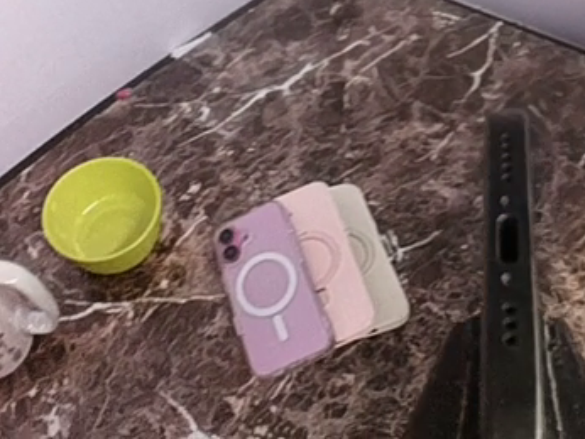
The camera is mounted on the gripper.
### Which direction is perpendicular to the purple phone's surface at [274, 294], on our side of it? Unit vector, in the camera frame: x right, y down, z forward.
(-0.41, -0.45, -0.79)

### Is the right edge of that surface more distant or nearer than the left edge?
nearer

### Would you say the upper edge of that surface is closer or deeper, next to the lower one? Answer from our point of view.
deeper

